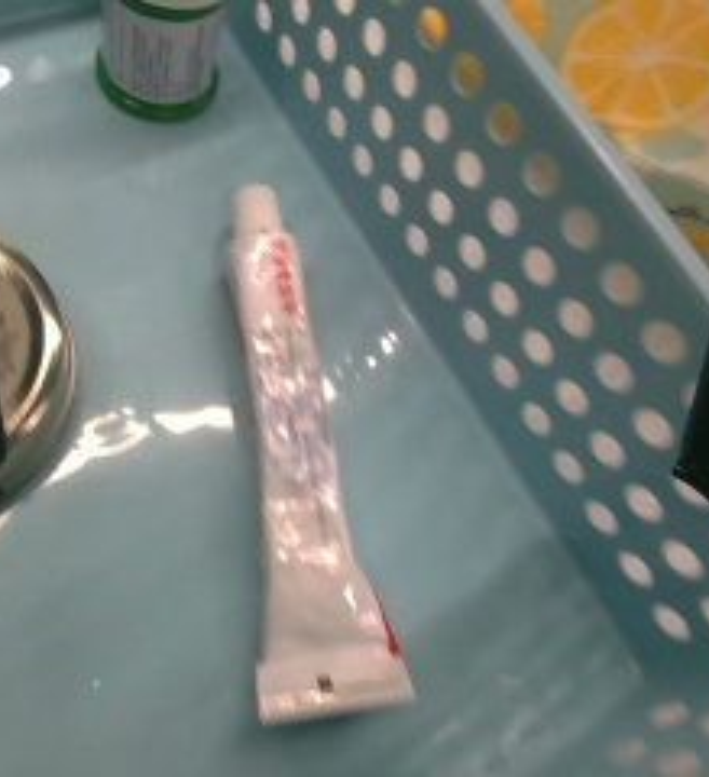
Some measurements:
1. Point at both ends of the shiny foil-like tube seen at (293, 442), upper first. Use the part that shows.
(251, 185) and (338, 714)
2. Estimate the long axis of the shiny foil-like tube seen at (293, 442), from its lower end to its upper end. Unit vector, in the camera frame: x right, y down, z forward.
(-0.18, -0.94, 0.28)
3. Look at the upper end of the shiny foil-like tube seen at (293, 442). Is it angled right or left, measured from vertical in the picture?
Left.
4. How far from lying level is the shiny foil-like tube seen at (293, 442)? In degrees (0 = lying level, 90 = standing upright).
2 deg.
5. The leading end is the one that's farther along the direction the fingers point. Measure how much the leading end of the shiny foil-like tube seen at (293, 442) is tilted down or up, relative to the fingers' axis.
Up by 55 deg.
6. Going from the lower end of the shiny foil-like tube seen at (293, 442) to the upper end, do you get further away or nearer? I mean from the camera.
Further away.
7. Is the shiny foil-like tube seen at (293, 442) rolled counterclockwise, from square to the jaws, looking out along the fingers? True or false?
True.
